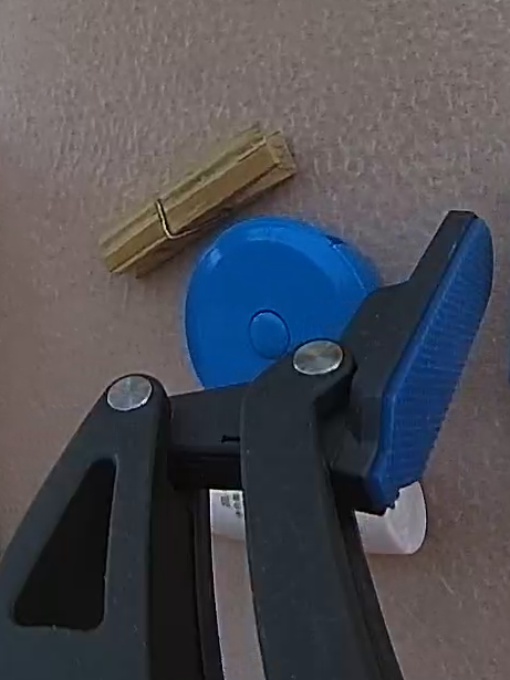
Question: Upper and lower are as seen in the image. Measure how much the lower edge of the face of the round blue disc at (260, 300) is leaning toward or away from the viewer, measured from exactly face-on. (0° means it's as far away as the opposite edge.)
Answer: 2° away

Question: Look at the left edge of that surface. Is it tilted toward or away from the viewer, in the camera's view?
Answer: Away

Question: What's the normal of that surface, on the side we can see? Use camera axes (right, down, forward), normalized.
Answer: x=-0.56, y=0.08, z=-0.83

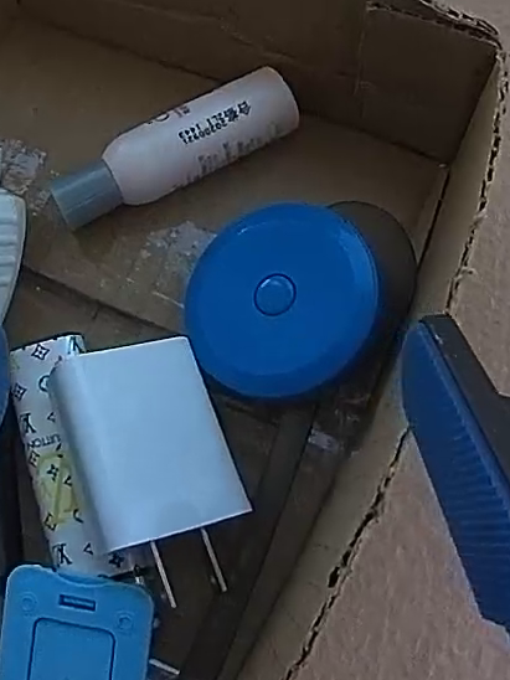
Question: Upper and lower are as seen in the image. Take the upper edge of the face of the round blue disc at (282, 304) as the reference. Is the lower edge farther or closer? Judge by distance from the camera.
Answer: Closer

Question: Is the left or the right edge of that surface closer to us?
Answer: Right

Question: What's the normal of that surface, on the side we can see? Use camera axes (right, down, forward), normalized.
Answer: x=-0.35, y=-0.22, z=-0.91

